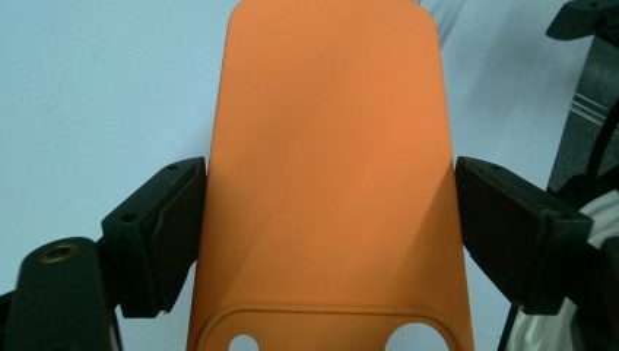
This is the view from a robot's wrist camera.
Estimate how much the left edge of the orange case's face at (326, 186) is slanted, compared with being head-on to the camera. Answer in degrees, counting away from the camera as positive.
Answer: -6
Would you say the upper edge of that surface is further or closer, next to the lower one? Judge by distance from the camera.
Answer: Further
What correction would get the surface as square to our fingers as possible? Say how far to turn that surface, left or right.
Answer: Turn it 3° left
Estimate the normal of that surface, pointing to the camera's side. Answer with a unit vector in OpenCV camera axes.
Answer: [0.05, -0.25, -0.97]
